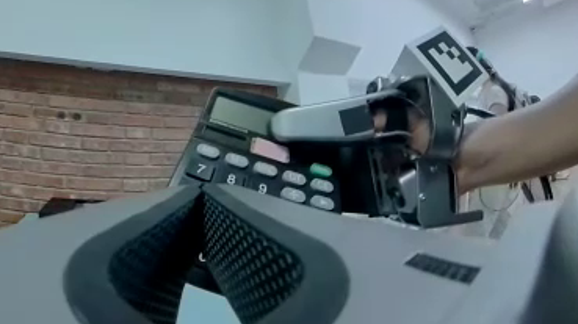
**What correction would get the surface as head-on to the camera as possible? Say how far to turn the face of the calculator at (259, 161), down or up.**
Turn it down by 28°

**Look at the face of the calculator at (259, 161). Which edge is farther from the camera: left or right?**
The right edge

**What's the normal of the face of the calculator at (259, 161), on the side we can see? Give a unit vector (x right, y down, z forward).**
[0.40, -0.45, -0.80]

